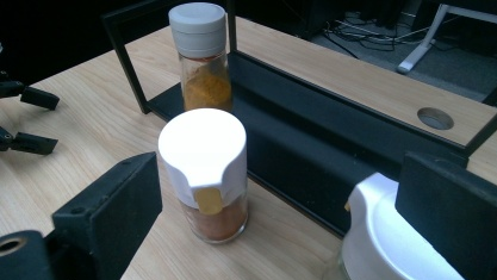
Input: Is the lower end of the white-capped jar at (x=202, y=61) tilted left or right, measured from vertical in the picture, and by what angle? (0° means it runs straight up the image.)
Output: Right by 5°.
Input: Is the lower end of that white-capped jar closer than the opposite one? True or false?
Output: False.
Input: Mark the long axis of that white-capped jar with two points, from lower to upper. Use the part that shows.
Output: (x=207, y=113) and (x=197, y=2)
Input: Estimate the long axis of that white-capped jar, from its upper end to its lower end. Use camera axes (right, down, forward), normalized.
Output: [-0.04, 0.68, 0.74]
